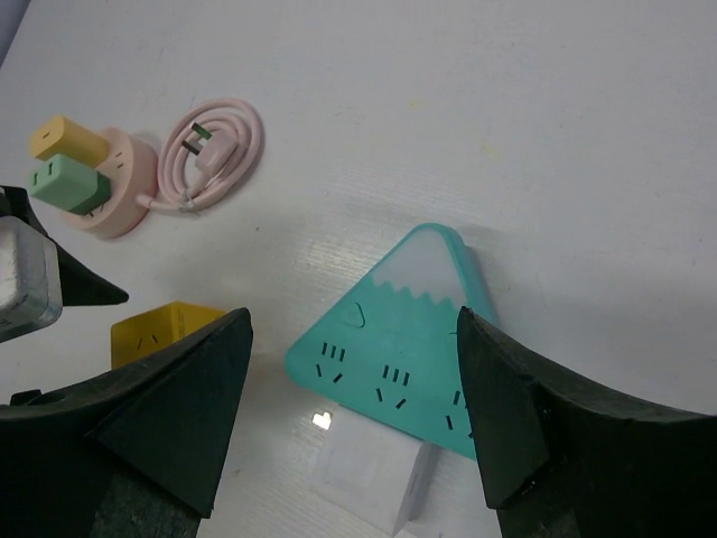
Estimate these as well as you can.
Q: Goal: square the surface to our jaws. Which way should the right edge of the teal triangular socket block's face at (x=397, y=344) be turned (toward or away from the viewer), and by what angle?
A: Turn it 25 degrees away from the viewer.
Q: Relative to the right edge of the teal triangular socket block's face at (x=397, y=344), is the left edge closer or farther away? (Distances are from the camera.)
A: Farther away.
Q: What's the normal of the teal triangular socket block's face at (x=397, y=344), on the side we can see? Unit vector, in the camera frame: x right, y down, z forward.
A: x=-0.46, y=-0.03, z=-0.89
